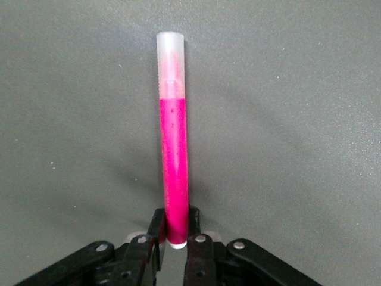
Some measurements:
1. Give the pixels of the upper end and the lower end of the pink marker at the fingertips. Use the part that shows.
x=170, y=31 and x=178, y=248
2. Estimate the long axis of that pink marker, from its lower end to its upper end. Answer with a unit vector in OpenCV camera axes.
x=-0.02, y=-0.98, z=-0.20
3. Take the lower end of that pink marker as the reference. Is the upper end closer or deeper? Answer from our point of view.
closer
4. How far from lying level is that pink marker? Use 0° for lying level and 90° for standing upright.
1 degree
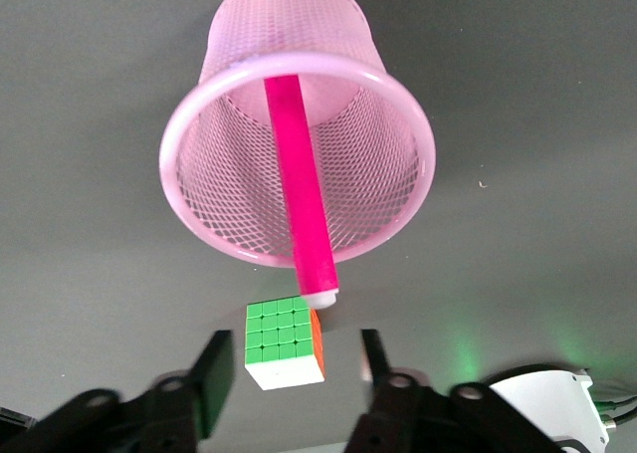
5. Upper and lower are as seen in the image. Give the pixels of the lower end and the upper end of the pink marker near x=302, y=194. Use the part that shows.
x=321, y=308 and x=283, y=76
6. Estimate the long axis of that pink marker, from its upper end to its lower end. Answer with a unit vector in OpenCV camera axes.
x=0.17, y=0.96, z=-0.20
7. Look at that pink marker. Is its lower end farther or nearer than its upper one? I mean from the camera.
nearer
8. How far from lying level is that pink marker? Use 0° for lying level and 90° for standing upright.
59 degrees
